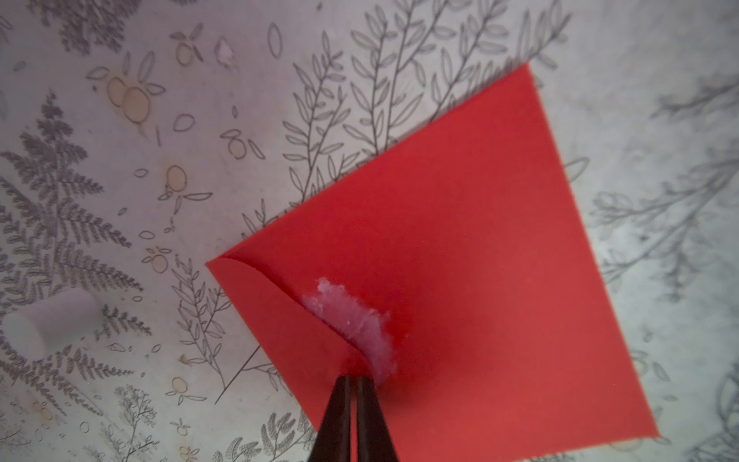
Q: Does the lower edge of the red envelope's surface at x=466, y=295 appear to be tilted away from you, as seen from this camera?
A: yes
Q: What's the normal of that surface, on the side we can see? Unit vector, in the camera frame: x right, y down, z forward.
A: [-0.16, 0.25, -0.95]
